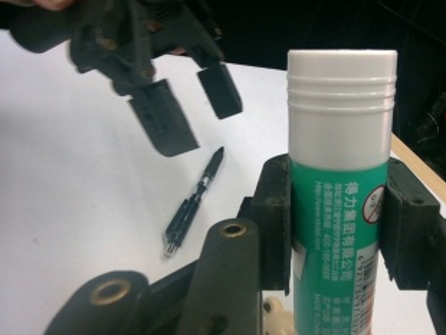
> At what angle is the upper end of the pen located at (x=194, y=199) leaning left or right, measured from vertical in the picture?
30 degrees right
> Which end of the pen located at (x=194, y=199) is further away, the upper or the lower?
the upper end
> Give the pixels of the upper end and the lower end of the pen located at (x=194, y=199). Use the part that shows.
(x=223, y=148) and (x=162, y=255)
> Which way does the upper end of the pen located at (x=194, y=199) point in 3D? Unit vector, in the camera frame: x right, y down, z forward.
x=0.30, y=-0.59, z=0.75
